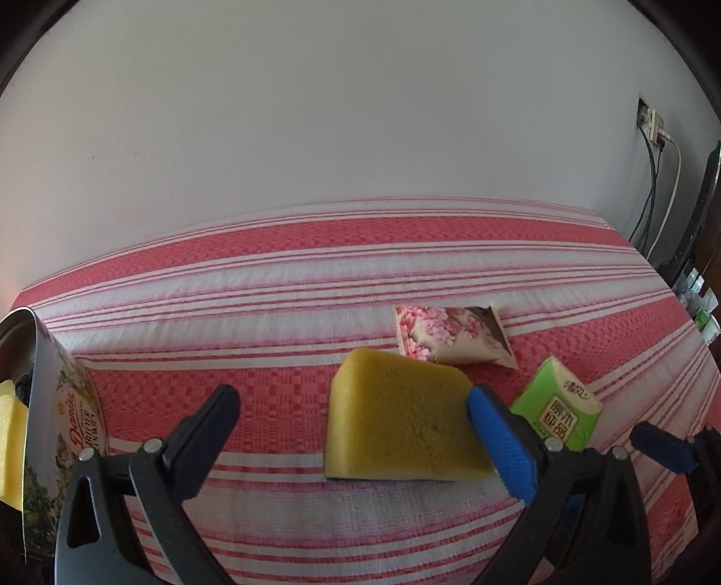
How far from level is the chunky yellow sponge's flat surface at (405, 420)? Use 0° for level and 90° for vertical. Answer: 20°
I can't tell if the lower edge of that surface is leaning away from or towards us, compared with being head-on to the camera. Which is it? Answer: Towards
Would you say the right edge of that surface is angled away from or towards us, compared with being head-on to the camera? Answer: Away
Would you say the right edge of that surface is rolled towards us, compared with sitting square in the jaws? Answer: No
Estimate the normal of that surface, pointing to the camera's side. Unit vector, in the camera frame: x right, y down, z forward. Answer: [0.34, -0.64, -0.69]
